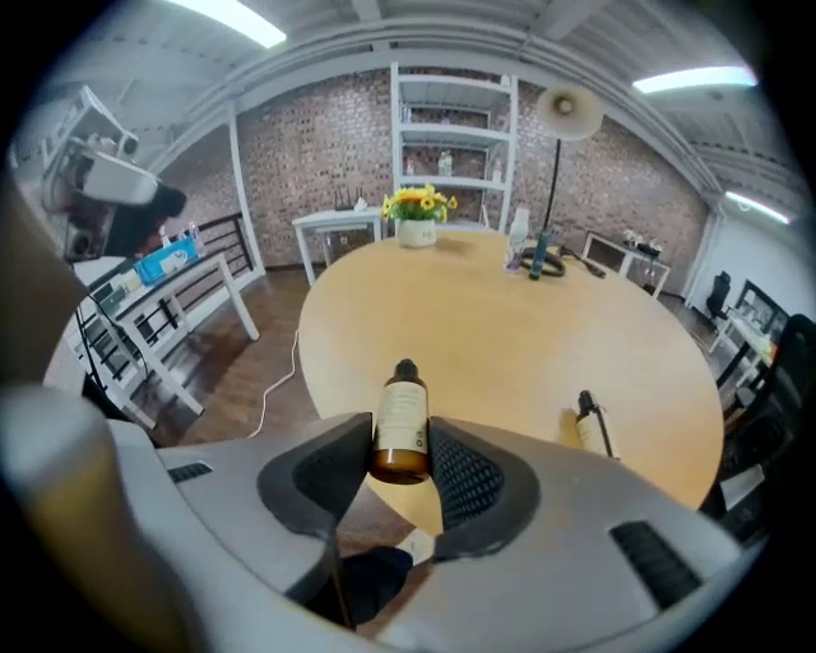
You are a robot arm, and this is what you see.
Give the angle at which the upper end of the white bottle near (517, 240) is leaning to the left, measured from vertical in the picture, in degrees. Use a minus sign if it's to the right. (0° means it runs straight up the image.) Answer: -12
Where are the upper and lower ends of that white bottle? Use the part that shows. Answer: (523, 208) and (510, 271)
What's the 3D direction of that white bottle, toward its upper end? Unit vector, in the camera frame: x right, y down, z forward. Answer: (0.03, -0.83, -0.55)
